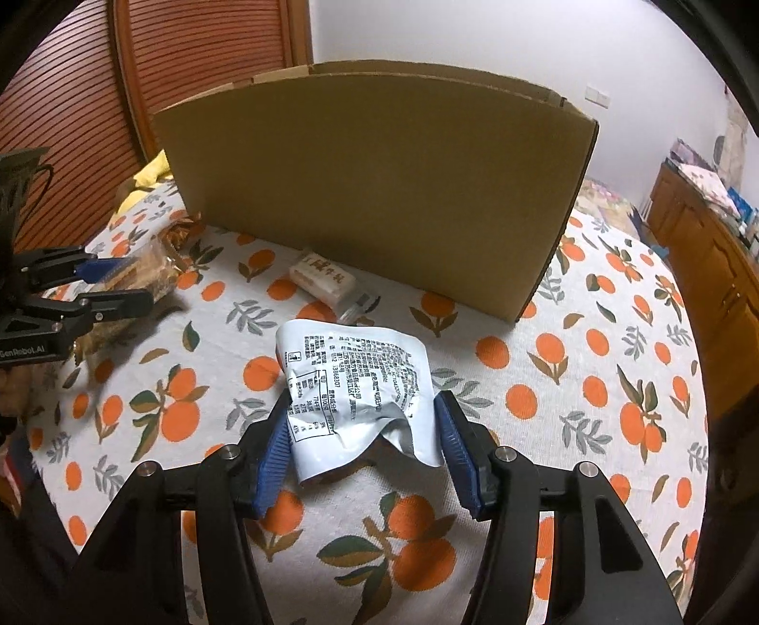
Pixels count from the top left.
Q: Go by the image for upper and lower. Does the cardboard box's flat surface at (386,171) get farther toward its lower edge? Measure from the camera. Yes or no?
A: Yes
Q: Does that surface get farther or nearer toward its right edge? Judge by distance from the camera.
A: Nearer
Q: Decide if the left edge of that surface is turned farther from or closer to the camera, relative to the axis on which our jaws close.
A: Farther from the camera
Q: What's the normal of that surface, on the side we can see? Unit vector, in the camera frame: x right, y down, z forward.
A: (-0.43, 0.72, -0.54)
